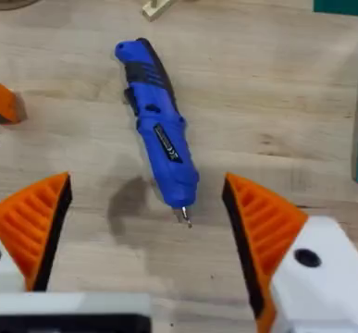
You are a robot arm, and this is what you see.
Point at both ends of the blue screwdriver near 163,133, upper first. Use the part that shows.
136,37 and 190,227
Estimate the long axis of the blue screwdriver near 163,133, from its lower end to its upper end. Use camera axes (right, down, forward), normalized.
x=-0.27, y=-0.96, z=0.10
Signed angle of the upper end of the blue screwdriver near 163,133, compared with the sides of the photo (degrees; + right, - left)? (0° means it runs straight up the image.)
-16
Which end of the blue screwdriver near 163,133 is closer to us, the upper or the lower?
lower
